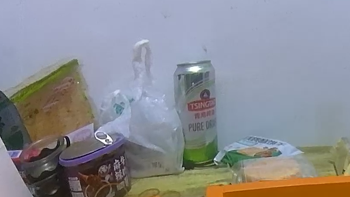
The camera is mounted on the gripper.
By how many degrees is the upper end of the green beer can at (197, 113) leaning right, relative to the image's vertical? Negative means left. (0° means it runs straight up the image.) -7
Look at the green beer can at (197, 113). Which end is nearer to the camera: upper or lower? The upper end.
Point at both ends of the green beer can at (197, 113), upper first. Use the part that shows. (192, 61) and (204, 166)
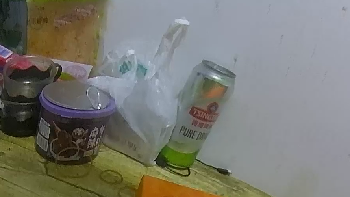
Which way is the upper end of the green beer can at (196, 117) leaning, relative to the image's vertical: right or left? Right.
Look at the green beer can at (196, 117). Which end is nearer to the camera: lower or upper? The upper end.
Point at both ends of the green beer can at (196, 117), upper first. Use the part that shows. (220, 65) and (173, 170)
